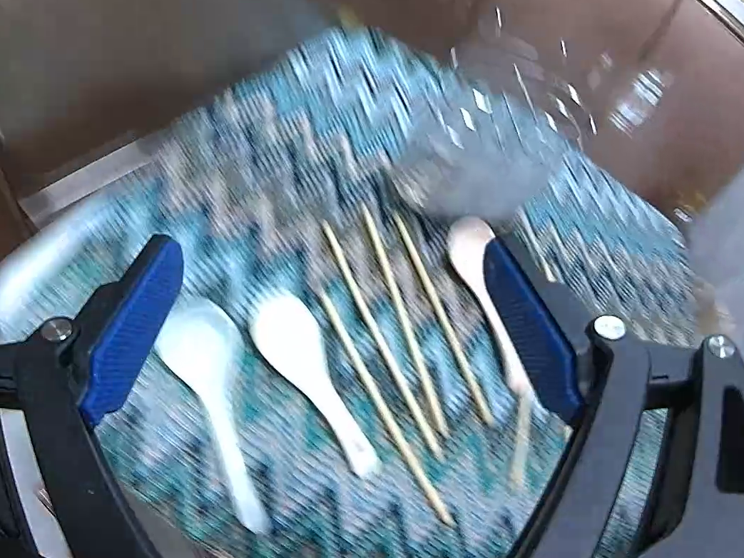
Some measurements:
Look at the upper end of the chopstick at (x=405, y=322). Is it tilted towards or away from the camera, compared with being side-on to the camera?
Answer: Away
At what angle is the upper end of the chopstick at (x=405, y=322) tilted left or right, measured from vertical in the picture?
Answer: Left by 20 deg
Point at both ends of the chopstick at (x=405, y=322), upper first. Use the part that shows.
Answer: (x=363, y=204) and (x=446, y=438)
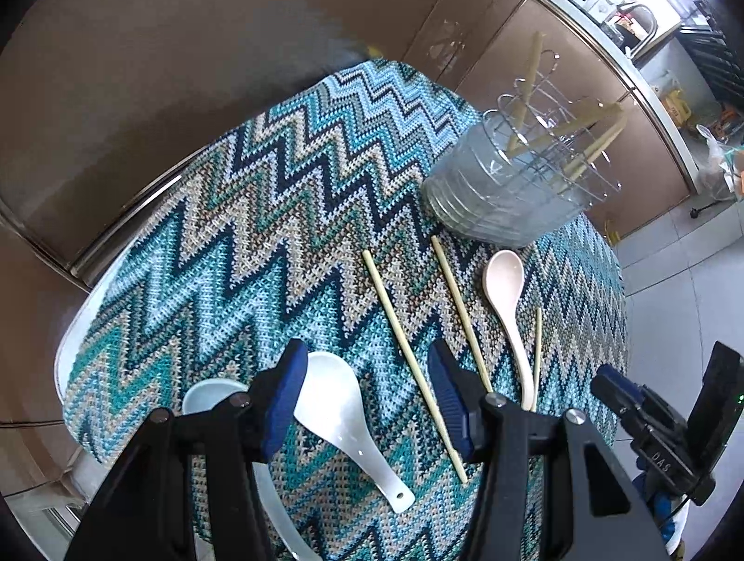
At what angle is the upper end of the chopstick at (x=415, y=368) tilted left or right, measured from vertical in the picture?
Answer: Left by 24 deg
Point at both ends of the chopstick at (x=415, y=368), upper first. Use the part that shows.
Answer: (x=362, y=250) and (x=465, y=483)
